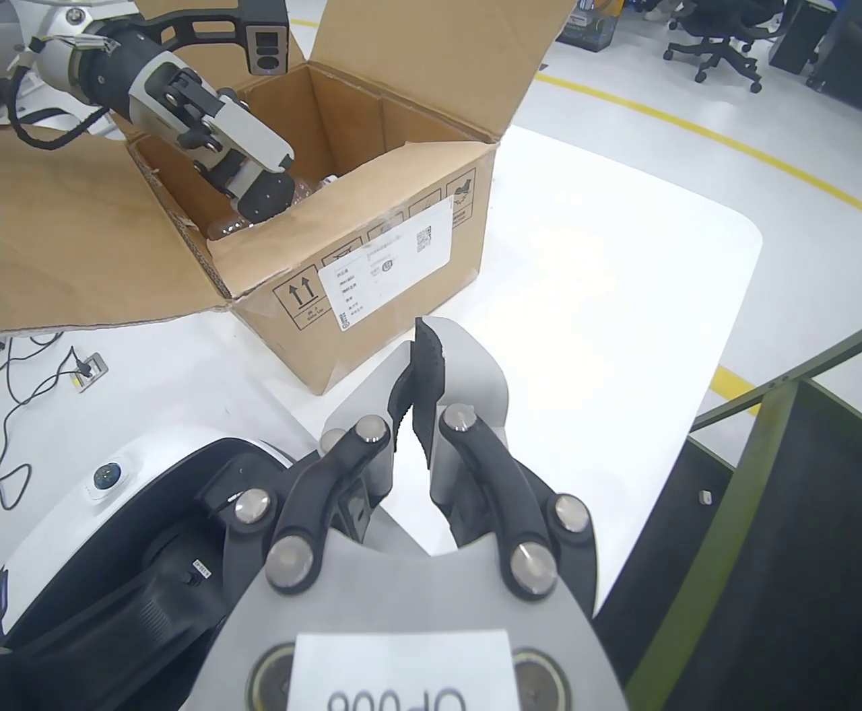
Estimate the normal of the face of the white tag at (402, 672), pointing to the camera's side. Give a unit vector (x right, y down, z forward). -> (0.03, -0.77, -0.64)
